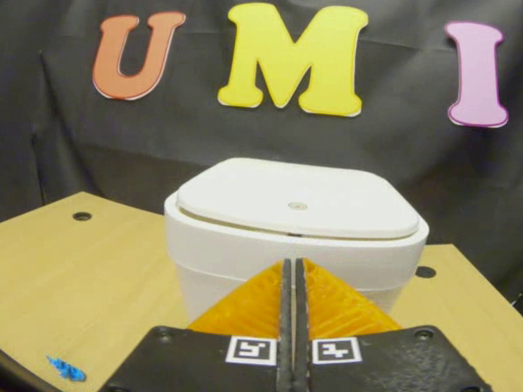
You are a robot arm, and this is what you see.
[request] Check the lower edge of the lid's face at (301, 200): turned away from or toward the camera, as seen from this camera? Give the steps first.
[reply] Normal (right, down, forward): (0.07, -0.91, -0.41)
Result: Toward the camera.
